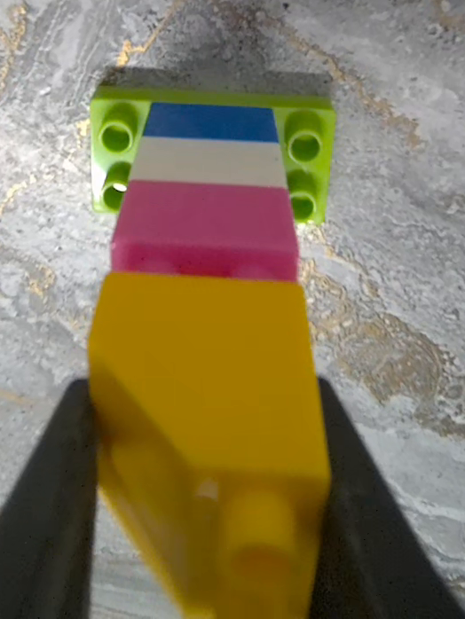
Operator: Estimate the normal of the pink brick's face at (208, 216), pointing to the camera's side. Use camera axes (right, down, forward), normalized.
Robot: (0.09, -0.77, -0.64)
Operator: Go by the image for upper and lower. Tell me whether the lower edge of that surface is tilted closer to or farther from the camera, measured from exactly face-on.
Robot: closer
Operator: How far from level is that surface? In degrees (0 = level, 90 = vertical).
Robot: 89°
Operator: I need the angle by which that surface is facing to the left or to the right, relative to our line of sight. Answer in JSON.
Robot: {"direction": "right", "degrees": 8}
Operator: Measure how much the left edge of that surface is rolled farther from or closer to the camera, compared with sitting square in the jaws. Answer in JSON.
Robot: {"direction": "closer", "degrees": 4}
